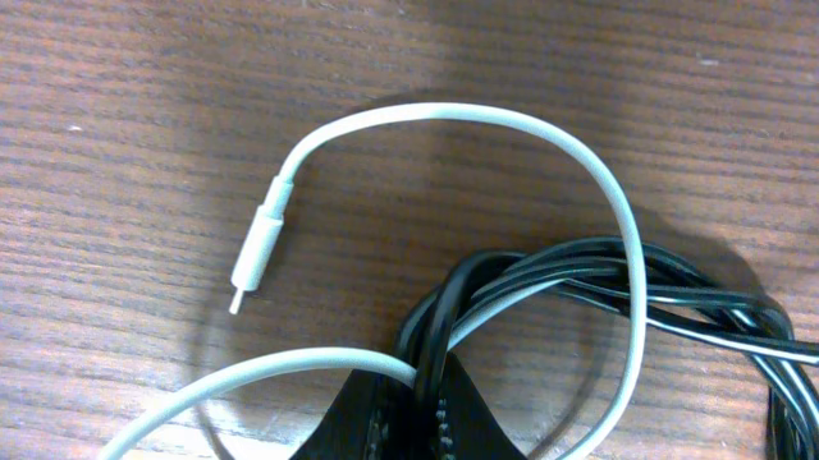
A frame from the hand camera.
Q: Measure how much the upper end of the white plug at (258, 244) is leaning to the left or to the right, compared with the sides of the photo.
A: 22 degrees to the right
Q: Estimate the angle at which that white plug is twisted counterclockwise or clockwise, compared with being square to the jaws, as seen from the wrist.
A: 24 degrees clockwise
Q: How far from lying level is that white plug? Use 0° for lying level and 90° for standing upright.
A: 0 degrees
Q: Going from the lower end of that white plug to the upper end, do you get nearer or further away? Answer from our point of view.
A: Nearer
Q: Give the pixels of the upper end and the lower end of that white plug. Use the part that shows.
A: (284, 179) and (231, 313)
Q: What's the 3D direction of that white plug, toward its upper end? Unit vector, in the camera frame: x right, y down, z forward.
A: (0.39, -0.92, -0.08)
